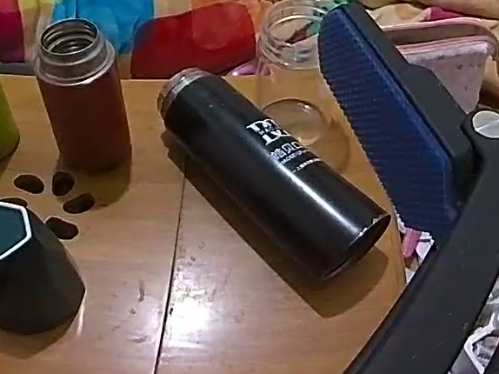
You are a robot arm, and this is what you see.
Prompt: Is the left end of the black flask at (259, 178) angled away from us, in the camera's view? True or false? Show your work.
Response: Ends: left (165, 86); right (355, 265)
Axis, right to left (right, down, forward): [-0.62, -0.65, 0.44]
Result: true

